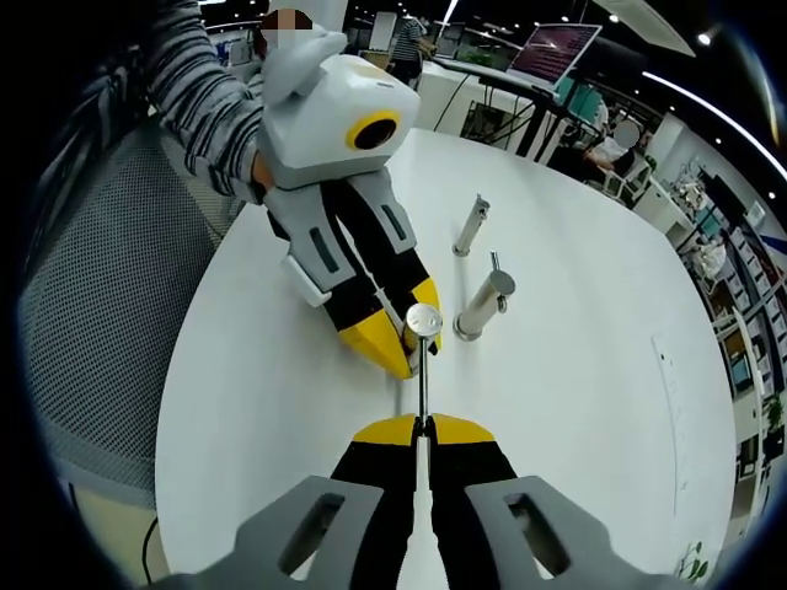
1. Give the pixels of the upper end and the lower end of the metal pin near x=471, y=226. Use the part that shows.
x=485, y=198 and x=457, y=255
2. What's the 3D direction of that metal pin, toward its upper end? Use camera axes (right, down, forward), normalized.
[0.15, -0.56, -0.82]
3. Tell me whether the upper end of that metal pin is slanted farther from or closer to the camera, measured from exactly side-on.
closer
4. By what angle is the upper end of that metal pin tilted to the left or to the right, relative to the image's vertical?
right by 26 degrees
